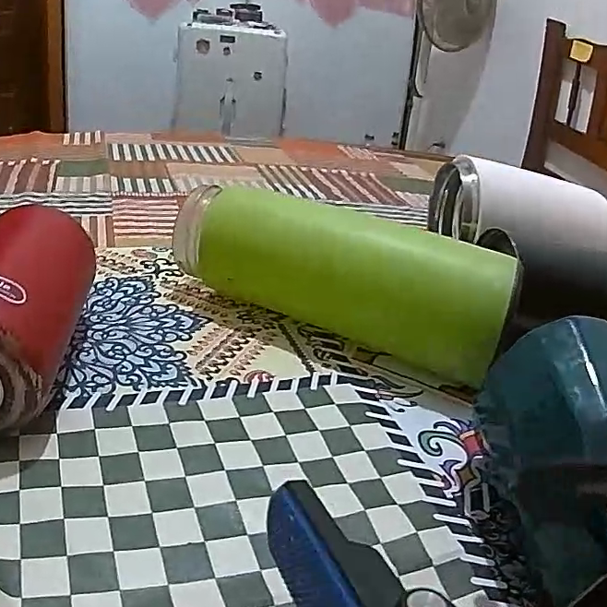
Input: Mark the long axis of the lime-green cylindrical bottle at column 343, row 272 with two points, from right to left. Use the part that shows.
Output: column 502, row 335 and column 178, row 217
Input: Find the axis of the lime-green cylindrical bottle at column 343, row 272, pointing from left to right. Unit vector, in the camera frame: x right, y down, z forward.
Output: [0.90, 0.33, -0.27]
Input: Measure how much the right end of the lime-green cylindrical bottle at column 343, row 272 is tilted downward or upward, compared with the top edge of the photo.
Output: 20 deg down.
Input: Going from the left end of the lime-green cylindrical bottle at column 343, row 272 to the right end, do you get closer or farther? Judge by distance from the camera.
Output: Closer.
